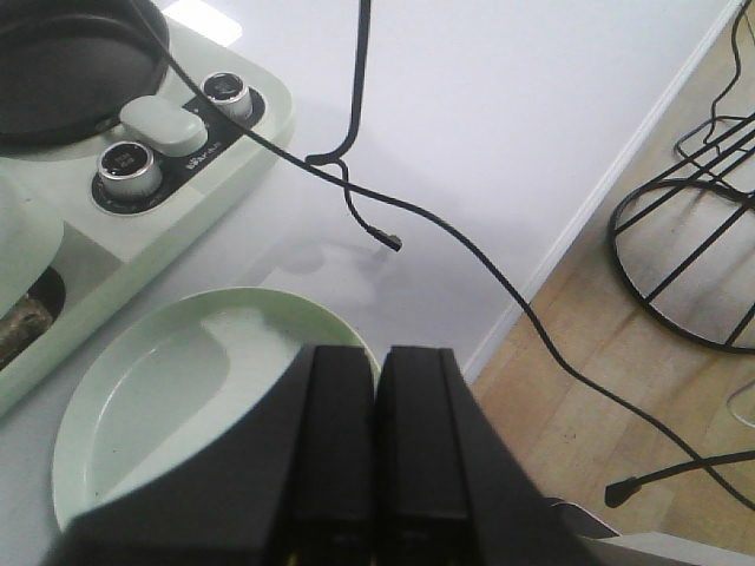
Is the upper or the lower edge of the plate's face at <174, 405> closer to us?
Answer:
The lower edge.
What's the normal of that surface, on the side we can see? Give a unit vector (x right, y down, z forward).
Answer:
[0.09, -0.48, -0.87]
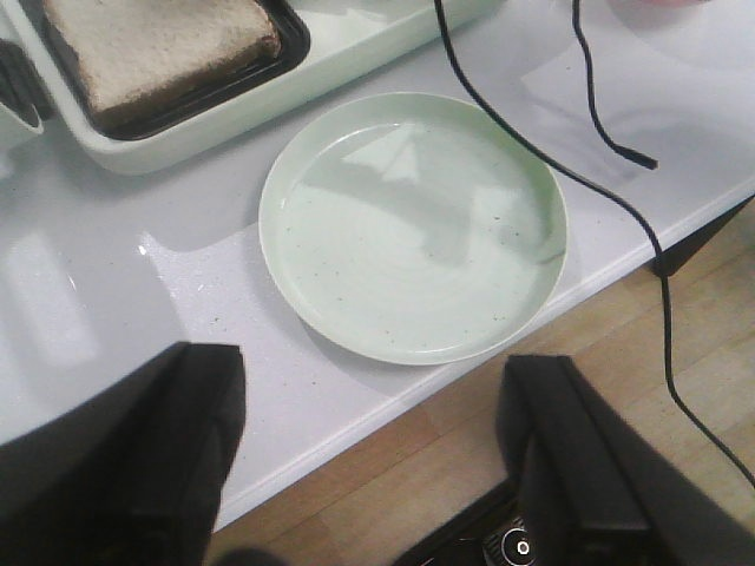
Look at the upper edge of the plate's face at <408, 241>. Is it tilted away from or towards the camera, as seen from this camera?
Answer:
Away from the camera.
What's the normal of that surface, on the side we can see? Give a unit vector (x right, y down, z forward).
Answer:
[0.04, -0.38, -0.92]
